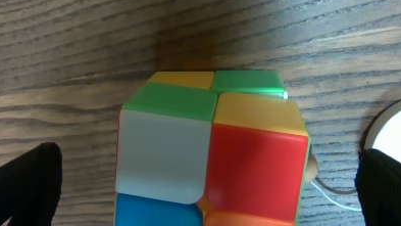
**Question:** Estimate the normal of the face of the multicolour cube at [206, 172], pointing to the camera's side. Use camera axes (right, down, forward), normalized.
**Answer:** (-0.14, 0.27, -0.95)

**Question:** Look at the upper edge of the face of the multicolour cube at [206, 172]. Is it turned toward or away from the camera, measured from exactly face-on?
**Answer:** toward the camera

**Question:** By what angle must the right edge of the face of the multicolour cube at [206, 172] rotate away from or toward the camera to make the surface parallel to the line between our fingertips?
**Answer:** turn it 6° away from the camera

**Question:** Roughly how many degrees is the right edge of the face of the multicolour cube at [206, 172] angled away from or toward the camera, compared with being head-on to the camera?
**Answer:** 8° toward the camera

